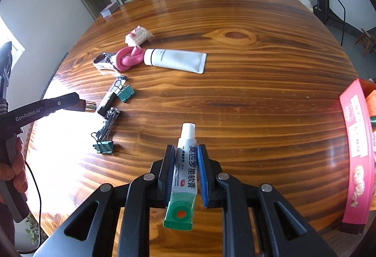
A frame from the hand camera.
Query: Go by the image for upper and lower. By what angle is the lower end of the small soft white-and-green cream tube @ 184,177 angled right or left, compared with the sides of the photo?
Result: Left by 4 deg.
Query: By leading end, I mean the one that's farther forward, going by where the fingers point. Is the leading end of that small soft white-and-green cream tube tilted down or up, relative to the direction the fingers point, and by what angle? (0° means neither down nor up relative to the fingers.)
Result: Up by 29 deg.
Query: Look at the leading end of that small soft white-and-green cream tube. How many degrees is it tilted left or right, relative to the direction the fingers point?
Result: Right by 4 deg.
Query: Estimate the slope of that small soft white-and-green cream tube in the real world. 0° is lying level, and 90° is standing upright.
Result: 20 deg.
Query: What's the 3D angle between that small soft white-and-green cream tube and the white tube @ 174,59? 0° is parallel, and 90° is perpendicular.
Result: 87 deg.
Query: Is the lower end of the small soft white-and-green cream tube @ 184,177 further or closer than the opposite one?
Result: Closer.
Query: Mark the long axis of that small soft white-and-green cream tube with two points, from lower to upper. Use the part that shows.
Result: 180,230 and 188,123
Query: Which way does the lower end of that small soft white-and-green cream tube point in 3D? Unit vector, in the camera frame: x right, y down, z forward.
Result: [-0.05, 0.77, -0.64]
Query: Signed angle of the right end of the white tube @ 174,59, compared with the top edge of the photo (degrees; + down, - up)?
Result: 7
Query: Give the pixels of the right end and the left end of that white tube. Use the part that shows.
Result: 205,64 and 144,56
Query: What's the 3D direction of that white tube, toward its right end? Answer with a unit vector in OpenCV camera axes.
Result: [0.99, 0.15, 0.03]
